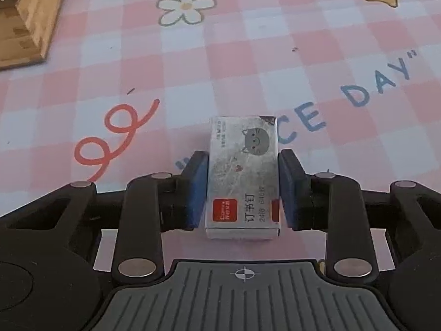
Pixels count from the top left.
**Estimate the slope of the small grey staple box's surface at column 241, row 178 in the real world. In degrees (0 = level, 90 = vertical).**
5 degrees

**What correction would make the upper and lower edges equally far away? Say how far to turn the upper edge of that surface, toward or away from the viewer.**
turn it toward the viewer by 18 degrees

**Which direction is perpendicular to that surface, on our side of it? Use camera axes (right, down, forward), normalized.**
x=-0.01, y=-0.35, z=-0.94

